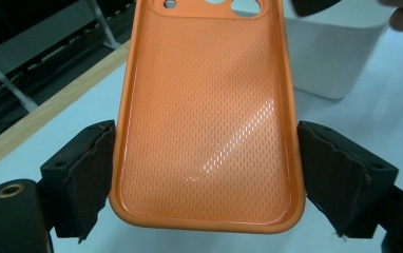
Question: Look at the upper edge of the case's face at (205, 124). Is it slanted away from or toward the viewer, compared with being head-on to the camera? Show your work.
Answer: Normal (right, down, forward): x=0.04, y=-0.32, z=-0.95
Result: Away.

